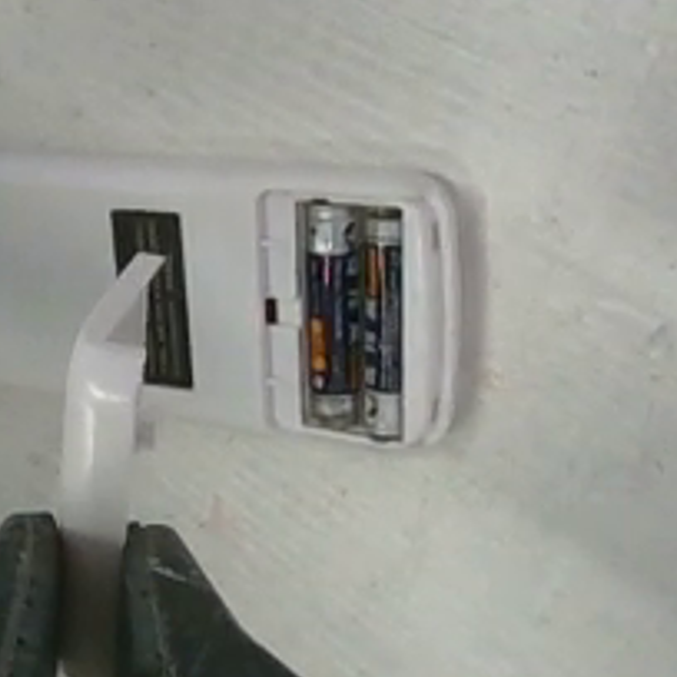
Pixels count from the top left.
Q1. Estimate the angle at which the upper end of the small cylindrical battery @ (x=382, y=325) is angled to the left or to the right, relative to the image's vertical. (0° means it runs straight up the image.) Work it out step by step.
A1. Ends: upper (x=381, y=213); lower (x=383, y=436)
Result: 0°.

